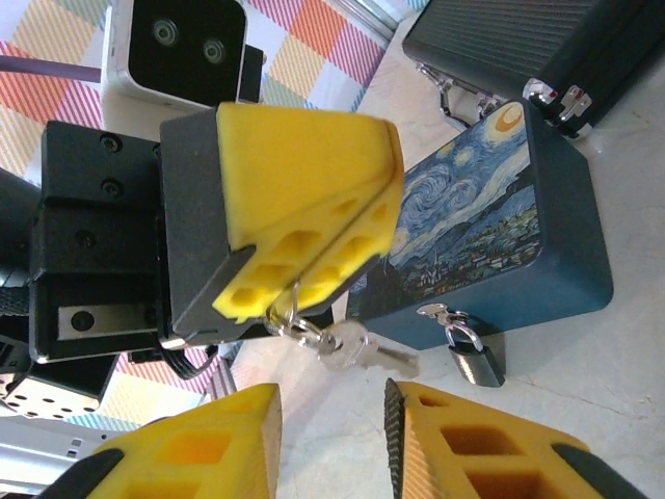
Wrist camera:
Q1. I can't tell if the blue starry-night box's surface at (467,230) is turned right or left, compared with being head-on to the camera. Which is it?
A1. Left.

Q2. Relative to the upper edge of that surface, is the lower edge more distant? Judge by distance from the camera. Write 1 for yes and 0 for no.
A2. 0

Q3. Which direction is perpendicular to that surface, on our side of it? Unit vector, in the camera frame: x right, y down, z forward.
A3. [-0.81, -0.39, -0.43]

